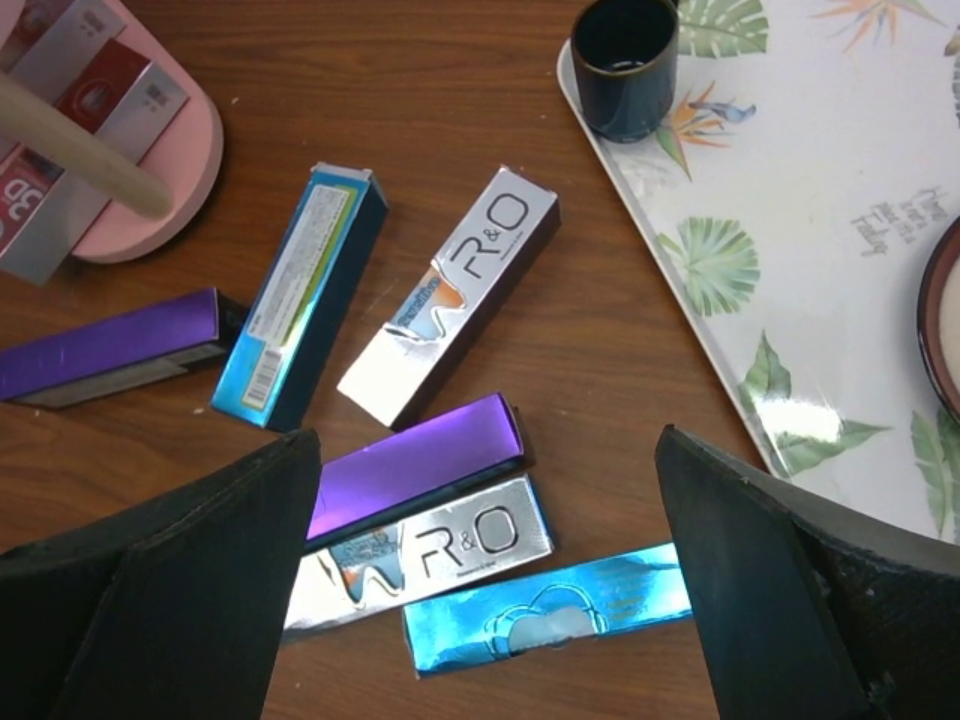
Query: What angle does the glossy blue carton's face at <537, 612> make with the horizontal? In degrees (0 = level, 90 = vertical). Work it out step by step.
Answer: Normal (right, down, forward): (-0.21, -0.25, -0.95)
Up: (-0.23, -0.24, -0.94)
Result: 1°.
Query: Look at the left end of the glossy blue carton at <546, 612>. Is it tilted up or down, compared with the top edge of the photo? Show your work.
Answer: Ends: left <408, 646>; right <683, 577>
Result: Down.
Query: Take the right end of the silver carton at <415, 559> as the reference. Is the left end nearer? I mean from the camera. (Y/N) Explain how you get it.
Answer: Ends: left <276, 611>; right <541, 511>
Axis, right to left (right, down, forward): (-0.92, 0.38, 0.12)
Result: N
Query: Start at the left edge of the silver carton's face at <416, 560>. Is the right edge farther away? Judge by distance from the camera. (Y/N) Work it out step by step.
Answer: Normal (right, down, forward): (-0.23, -0.26, -0.94)
Result: N
